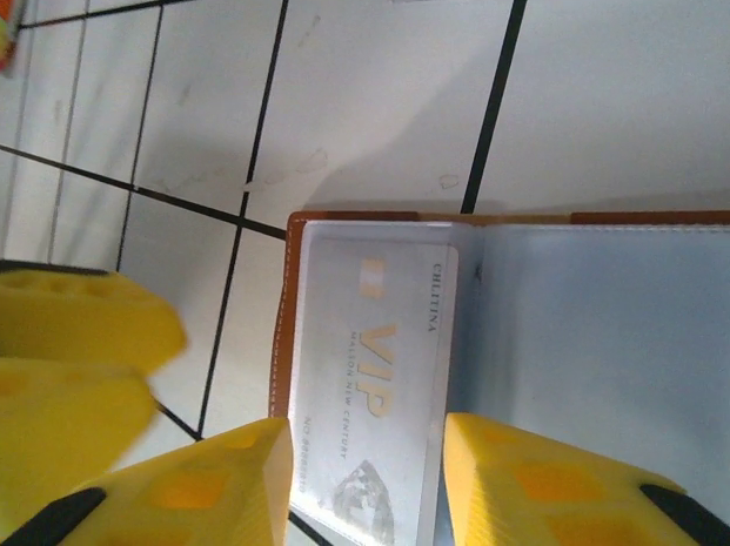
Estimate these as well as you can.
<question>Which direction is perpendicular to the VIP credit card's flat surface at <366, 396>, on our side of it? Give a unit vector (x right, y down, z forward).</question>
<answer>x=-0.62, y=-0.06, z=-0.78</answer>
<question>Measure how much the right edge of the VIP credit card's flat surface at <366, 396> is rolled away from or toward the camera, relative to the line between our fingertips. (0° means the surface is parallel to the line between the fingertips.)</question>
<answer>toward by 39 degrees</answer>
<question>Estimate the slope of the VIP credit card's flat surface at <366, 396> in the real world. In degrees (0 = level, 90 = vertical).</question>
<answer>3 degrees</answer>
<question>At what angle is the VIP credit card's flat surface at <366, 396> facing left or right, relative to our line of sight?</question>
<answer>left by 39 degrees</answer>
